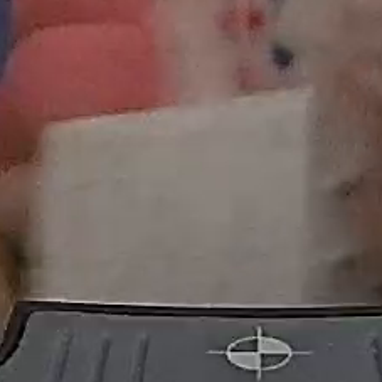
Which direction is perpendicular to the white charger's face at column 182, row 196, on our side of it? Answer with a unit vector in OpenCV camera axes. [-0.16, -0.28, -0.95]
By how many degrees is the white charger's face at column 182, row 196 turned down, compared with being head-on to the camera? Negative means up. -16
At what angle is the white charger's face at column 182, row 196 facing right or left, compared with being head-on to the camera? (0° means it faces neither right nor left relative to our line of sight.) Left by 10 degrees
